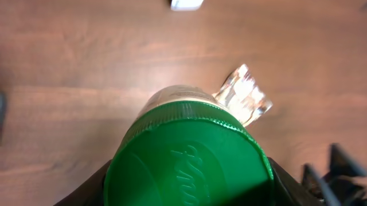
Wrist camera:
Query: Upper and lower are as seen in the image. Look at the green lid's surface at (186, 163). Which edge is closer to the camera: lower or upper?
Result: Upper.
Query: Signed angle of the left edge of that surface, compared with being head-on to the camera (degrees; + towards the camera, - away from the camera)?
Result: 6
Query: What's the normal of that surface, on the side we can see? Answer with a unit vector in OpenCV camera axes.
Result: [0.08, 0.15, -0.99]
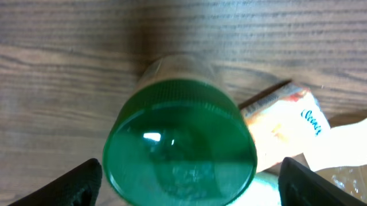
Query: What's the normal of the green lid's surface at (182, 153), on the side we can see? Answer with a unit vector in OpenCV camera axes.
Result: [0.00, 0.37, -0.93]
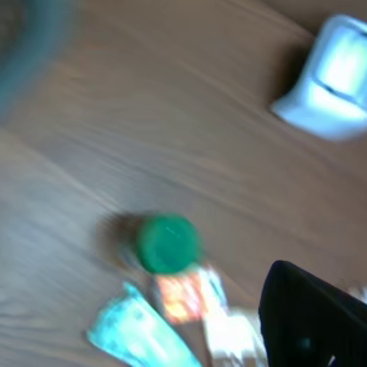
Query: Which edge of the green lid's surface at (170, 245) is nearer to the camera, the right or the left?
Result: Left.
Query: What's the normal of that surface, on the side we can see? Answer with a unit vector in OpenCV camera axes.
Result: [0.50, -0.07, -0.86]
